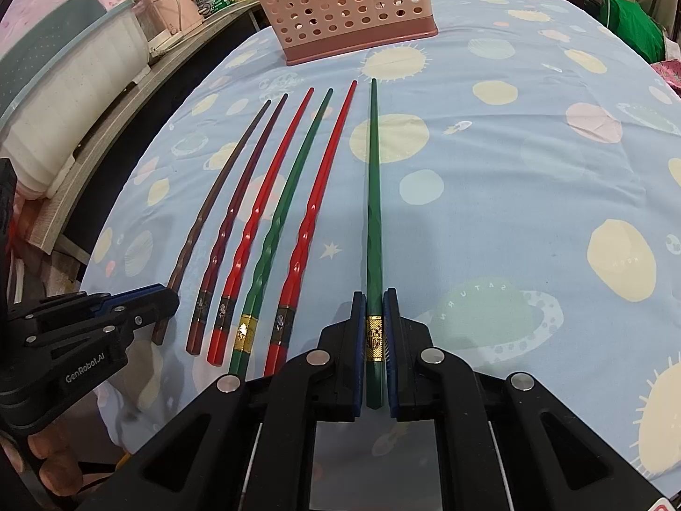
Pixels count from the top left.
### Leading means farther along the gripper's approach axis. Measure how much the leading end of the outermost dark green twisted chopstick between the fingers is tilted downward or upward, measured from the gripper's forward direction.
41° up

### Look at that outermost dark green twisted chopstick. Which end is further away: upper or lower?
upper

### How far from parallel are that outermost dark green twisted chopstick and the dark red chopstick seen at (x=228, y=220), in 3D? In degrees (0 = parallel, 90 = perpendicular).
5°

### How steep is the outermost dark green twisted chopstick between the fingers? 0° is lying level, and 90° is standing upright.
2°

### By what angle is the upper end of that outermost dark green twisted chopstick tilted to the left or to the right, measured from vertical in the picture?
0°

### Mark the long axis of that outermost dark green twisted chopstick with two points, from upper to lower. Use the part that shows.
(x=374, y=78) and (x=375, y=408)

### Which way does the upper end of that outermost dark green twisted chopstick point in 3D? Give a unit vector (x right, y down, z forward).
(0.06, -0.87, 0.48)

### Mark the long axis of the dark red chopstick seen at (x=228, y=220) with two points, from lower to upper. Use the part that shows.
(x=192, y=354) and (x=286, y=94)

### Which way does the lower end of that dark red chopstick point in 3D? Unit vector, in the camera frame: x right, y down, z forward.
(-0.13, 0.90, -0.42)

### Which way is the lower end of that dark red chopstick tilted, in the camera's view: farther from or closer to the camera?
closer

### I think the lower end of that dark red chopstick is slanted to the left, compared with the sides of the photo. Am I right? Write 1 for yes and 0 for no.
1

